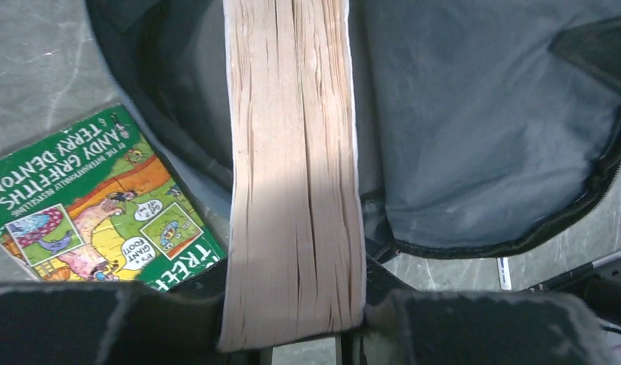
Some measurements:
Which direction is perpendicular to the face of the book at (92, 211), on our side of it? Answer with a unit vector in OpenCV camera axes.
(0.34, 0.04, -0.94)
